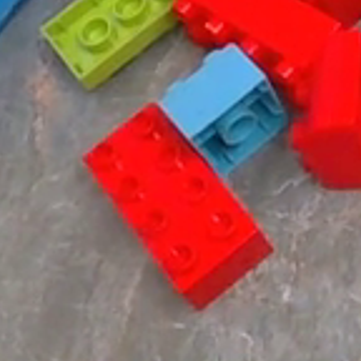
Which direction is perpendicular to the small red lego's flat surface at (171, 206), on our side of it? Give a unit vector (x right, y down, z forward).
[-0.34, -0.37, -0.86]
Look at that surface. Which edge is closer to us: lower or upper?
Lower.
